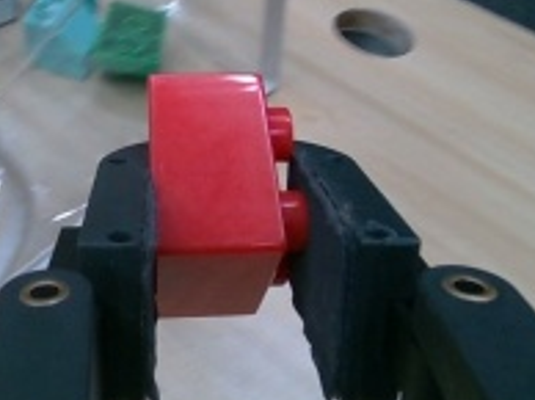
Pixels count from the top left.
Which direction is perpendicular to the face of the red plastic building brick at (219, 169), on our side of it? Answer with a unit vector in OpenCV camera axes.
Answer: (0.12, -0.44, -0.89)
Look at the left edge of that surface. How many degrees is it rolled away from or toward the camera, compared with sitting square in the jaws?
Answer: Away by 2 degrees.
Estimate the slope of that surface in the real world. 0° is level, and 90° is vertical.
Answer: 14 degrees.
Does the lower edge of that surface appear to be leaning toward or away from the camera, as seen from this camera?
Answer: Toward.
